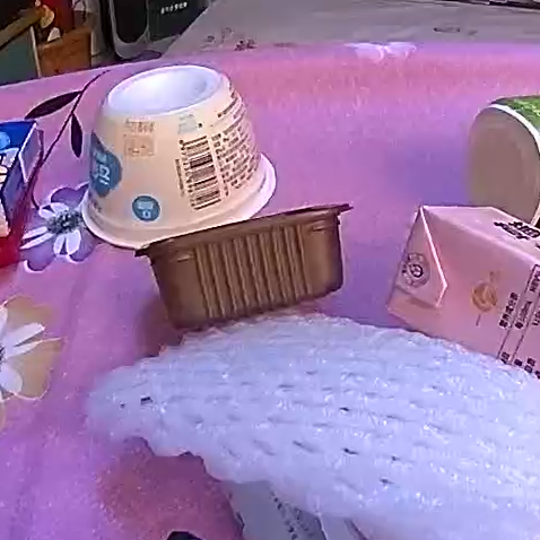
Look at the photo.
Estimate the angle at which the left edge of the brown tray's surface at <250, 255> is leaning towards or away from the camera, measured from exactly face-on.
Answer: towards the camera by 7°
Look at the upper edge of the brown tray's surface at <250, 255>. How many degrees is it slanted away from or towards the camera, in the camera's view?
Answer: towards the camera by 1°
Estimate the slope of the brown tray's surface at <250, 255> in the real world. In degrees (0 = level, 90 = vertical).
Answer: 54°
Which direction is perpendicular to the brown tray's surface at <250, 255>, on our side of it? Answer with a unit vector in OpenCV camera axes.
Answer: x=0.15, y=0.03, z=-0.99
